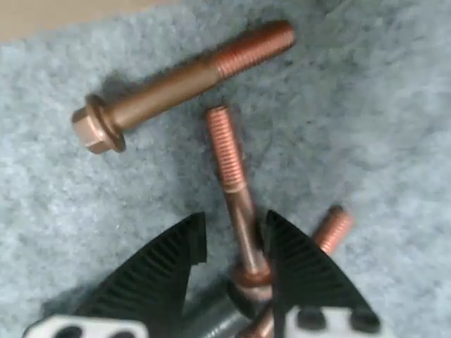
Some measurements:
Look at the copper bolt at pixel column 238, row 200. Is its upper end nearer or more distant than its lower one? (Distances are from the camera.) Nearer
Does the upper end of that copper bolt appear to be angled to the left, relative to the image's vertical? Yes
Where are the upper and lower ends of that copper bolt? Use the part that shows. column 217, row 107 and column 259, row 300
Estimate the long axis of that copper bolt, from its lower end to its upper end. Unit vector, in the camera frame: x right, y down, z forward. (-0.21, -0.94, -0.26)
